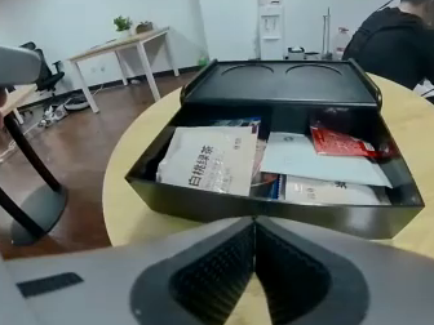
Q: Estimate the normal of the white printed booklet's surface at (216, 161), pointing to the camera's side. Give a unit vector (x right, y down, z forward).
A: x=-0.15, y=-0.56, z=-0.81
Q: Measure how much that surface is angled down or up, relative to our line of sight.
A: 35° up
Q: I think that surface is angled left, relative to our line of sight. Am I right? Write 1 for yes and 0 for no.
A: 1
